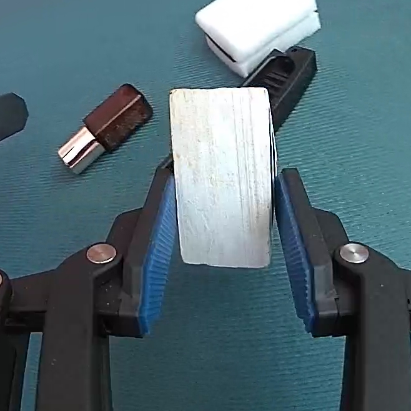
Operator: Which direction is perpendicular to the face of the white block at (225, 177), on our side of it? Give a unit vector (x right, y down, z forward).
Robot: x=-0.17, y=0.33, z=-0.93
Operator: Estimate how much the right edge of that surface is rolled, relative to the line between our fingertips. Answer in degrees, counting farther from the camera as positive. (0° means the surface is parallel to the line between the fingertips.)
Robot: -8
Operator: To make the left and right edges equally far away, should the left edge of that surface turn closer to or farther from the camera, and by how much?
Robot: turn it 7 degrees closer to the camera
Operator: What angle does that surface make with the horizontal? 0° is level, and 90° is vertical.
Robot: 45 degrees
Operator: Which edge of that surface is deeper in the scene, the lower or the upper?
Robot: lower
